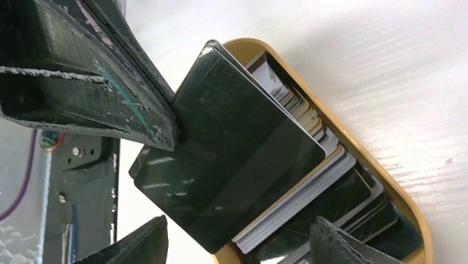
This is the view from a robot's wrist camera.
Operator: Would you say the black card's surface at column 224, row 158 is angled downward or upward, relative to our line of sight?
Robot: Down.
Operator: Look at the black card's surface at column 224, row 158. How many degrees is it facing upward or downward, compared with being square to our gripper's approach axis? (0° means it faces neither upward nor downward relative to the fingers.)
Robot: 19° up.
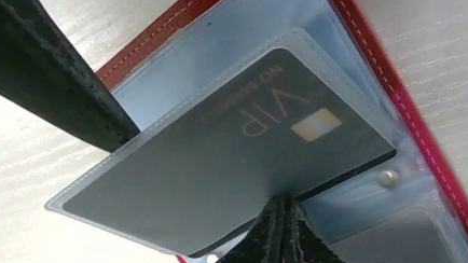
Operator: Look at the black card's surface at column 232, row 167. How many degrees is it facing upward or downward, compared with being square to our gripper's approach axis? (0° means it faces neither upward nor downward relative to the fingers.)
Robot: 0°.
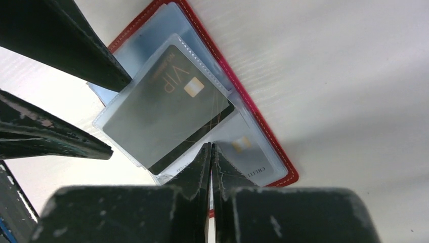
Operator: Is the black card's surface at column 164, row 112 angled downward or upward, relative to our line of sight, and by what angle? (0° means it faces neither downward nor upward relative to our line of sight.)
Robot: 19° down.
